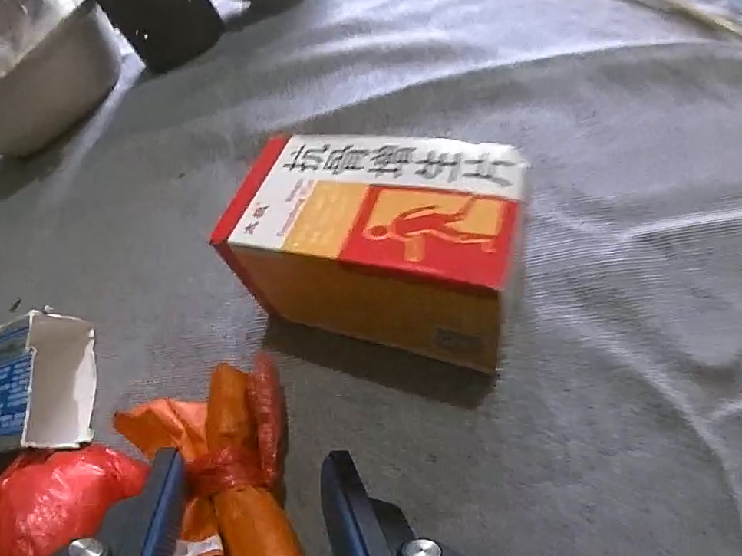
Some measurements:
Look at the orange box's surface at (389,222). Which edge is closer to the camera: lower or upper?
The lower edge.
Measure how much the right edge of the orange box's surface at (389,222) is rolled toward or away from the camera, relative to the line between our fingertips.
Toward the camera by 26 deg.
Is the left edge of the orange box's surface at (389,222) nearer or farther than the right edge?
Farther.
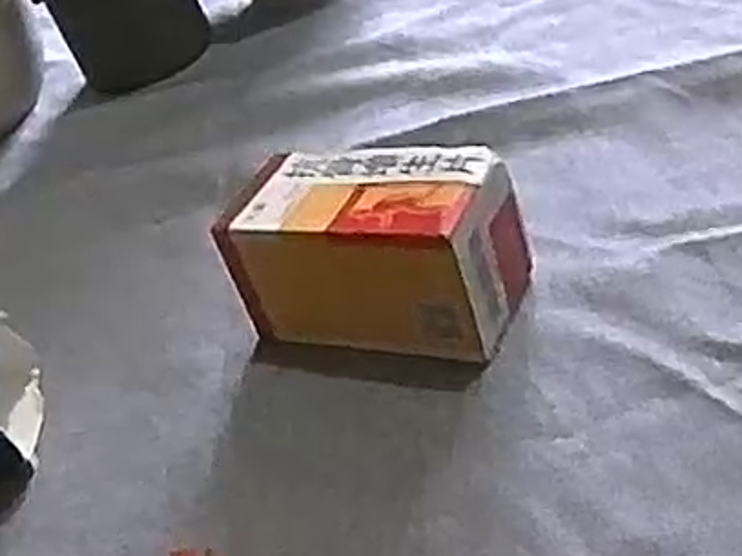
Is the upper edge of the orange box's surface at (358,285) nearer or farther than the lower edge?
Nearer.
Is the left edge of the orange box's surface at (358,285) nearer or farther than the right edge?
Farther.
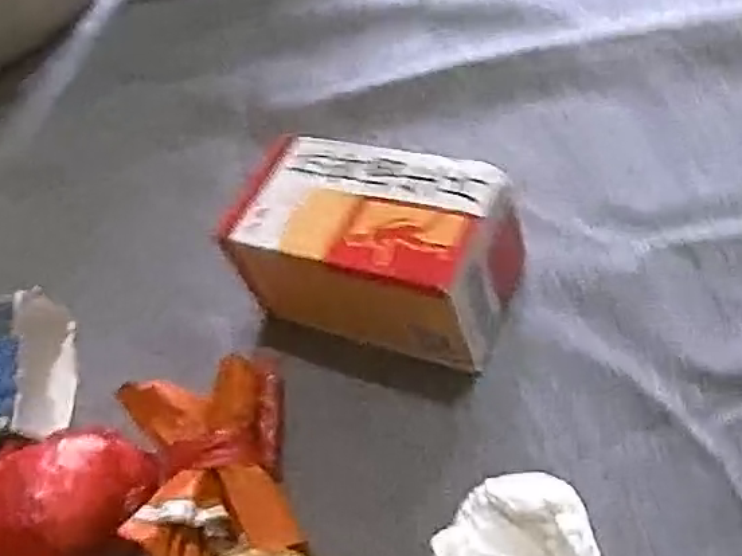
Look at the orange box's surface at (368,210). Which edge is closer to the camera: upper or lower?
The lower edge.
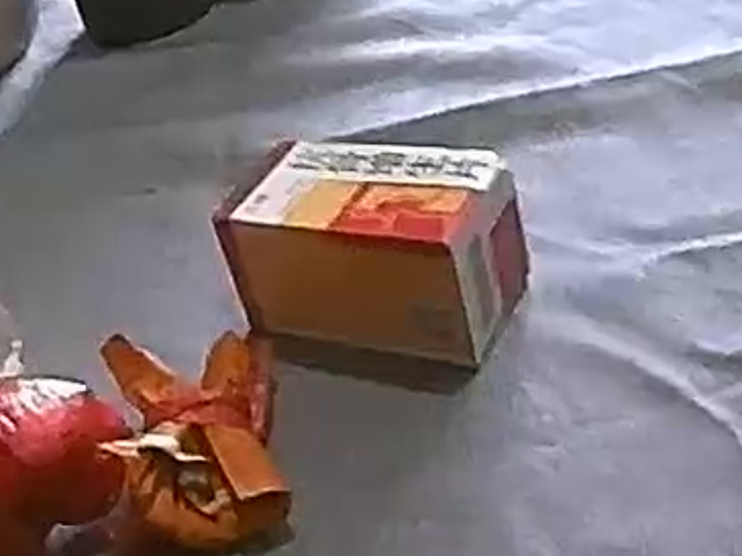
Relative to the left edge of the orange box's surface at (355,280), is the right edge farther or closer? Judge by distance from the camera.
Closer.
